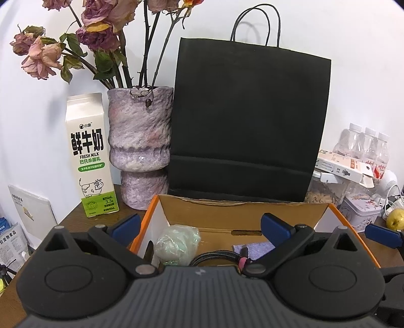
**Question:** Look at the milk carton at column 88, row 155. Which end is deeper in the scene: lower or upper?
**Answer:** Lower

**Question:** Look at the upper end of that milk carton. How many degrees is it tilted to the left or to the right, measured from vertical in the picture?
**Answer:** Left by 10 degrees

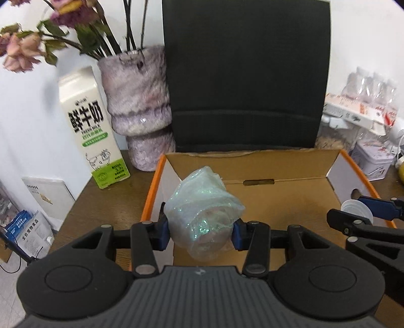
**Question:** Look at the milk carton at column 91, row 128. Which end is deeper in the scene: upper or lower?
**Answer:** Lower

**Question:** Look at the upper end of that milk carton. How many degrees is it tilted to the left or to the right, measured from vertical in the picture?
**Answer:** Left by 22 degrees

